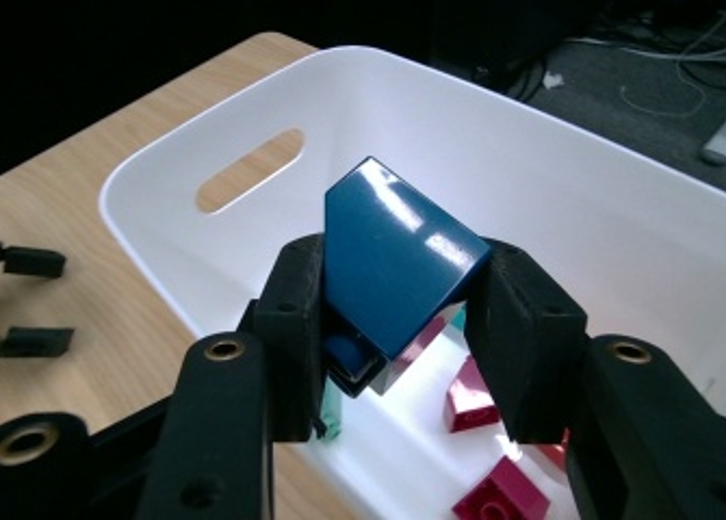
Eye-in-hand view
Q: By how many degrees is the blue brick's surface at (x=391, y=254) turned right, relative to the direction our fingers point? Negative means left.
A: -13
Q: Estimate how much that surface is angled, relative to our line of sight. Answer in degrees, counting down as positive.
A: -18
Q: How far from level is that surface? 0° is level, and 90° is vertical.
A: 21°
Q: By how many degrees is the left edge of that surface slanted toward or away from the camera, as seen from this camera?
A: away from the camera by 7°
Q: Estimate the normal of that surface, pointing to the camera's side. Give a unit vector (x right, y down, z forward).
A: (-0.17, -0.29, -0.94)
